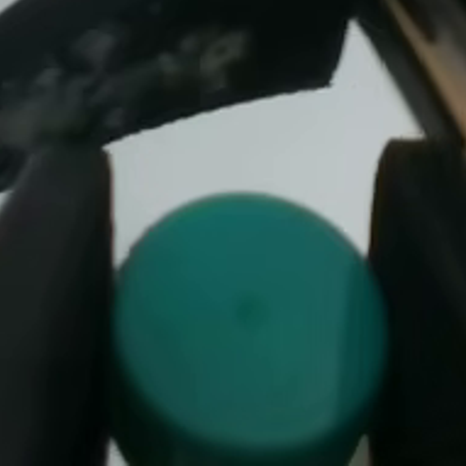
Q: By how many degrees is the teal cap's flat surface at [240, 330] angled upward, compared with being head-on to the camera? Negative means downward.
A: 32
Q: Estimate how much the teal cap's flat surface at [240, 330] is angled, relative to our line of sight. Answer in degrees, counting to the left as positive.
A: -4
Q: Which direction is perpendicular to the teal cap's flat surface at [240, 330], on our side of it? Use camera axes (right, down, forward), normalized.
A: (0.06, -0.57, -0.82)
